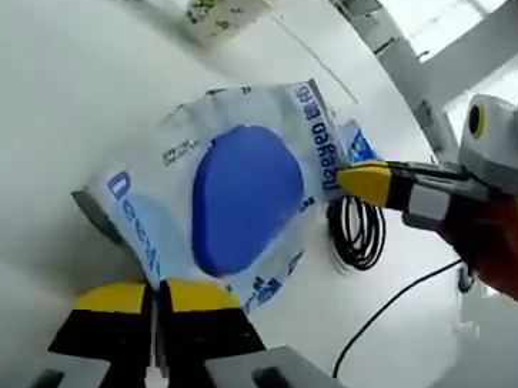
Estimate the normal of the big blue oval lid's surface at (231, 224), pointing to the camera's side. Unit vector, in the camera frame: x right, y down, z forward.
x=0.75, y=-0.28, z=-0.60
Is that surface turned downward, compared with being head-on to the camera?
nope
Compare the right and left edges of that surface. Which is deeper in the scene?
the right edge
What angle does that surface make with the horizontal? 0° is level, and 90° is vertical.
2°
